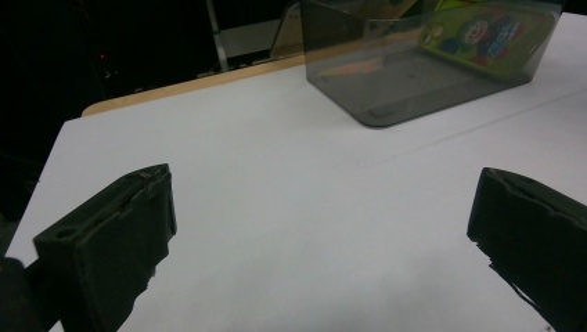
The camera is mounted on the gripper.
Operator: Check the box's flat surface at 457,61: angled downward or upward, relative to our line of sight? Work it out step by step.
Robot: Normal (right, down, forward): (0.37, 0.56, -0.74)
Result: Down.
